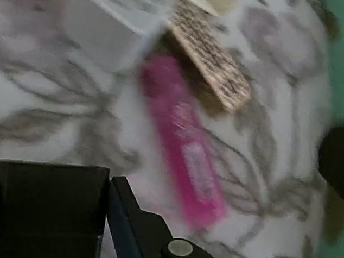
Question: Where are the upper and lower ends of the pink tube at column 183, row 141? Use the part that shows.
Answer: column 151, row 56 and column 209, row 227

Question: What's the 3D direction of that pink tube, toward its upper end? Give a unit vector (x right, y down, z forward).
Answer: x=-0.34, y=-0.94, z=0.04

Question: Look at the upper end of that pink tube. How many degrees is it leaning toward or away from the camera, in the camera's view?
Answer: 0°

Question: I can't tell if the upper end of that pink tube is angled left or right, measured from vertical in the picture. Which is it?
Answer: left

